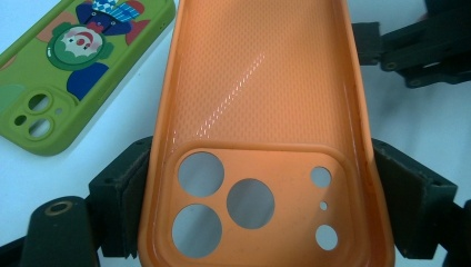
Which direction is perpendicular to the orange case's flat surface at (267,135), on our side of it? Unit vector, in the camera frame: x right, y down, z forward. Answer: (0.00, -0.37, -0.93)
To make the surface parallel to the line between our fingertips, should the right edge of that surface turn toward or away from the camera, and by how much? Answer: 0 deg
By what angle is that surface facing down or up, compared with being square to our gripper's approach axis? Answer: up by 39 deg
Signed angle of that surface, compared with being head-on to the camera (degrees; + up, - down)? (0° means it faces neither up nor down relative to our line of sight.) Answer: 21
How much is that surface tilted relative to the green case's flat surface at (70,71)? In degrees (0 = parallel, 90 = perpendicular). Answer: 3 deg
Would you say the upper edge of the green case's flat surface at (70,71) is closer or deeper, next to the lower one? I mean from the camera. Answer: deeper
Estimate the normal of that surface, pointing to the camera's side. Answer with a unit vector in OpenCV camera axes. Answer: (0.04, -0.35, -0.93)
